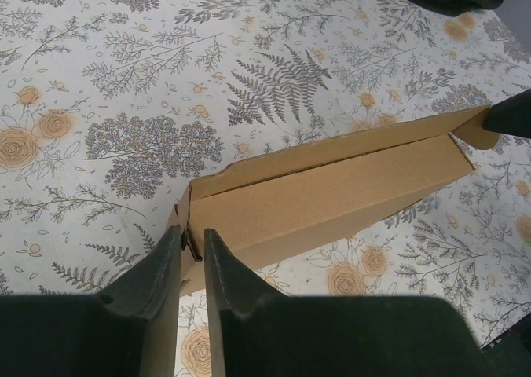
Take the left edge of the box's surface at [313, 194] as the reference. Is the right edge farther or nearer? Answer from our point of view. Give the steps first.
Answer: Normal (right, down, forward): (0.41, -0.32, -0.85)
Result: Farther
